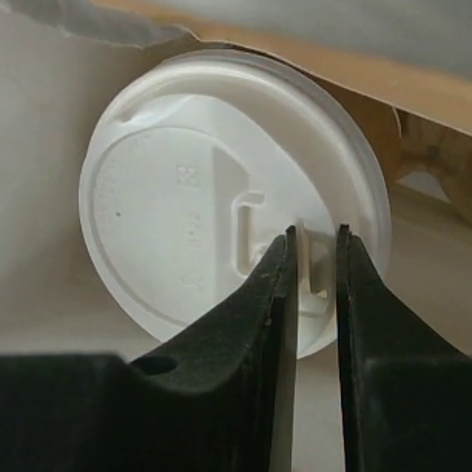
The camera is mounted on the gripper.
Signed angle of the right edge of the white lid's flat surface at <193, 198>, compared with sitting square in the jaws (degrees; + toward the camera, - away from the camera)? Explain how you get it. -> Normal (right, down, forward): [-0.47, 0.39, -0.79]
Line between the fingertips: [0.98, 0.00, -0.18]
Result: 19
